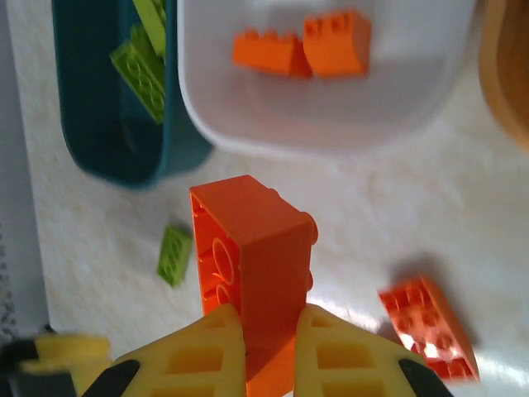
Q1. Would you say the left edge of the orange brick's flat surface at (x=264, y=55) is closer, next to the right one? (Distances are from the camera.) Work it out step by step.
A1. Normal (right, down, forward): x=-0.54, y=0.11, z=-0.83
Result: no

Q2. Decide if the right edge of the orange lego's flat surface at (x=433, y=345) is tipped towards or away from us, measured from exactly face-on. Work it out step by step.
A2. Normal (right, down, forward): x=-0.56, y=0.15, z=-0.81
Result: towards

